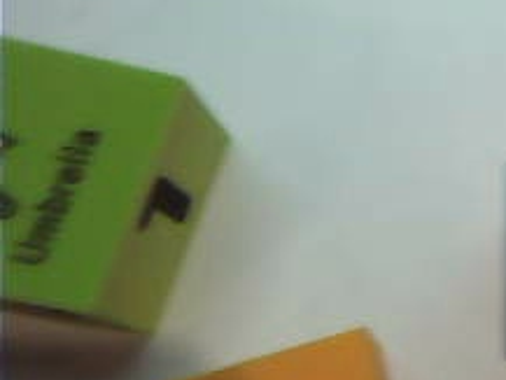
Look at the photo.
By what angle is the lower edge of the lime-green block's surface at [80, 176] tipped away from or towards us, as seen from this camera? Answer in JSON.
{"direction": "towards", "degrees": 14}
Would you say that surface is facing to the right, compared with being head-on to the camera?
No
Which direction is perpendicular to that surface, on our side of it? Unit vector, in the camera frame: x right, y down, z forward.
(-0.16, -0.21, -0.96)
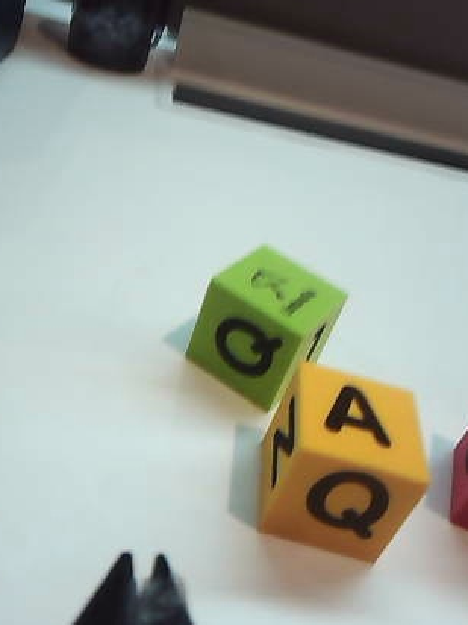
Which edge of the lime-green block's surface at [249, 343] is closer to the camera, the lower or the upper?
Upper
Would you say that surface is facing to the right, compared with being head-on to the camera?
No
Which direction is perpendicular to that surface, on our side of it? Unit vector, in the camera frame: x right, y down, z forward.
(-0.50, 0.38, -0.78)
